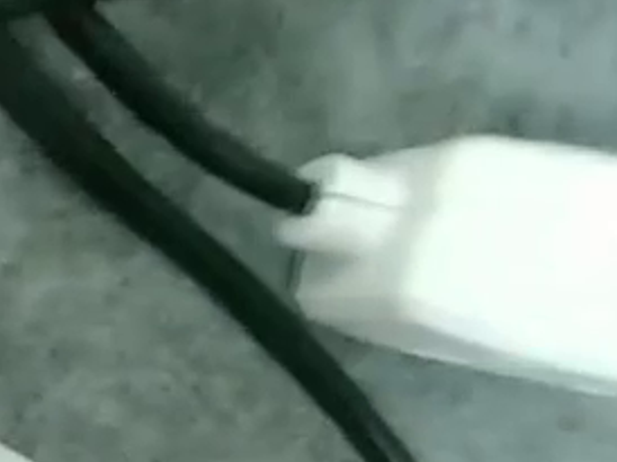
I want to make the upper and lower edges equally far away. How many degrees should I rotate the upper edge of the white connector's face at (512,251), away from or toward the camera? Turn it away from the camera by 3 deg.
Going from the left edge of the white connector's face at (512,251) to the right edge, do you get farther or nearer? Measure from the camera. Farther.
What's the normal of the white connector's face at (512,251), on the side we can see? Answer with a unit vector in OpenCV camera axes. x=0.35, y=0.01, z=-0.94
